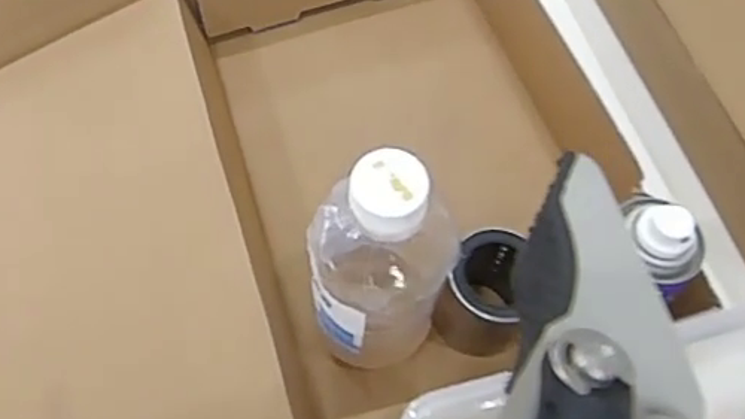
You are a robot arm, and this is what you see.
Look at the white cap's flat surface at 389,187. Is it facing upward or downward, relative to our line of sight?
Up
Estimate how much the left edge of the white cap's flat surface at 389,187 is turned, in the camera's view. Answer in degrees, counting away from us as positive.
1
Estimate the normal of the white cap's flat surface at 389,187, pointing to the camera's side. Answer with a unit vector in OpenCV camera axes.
x=-0.04, y=-0.37, z=-0.93
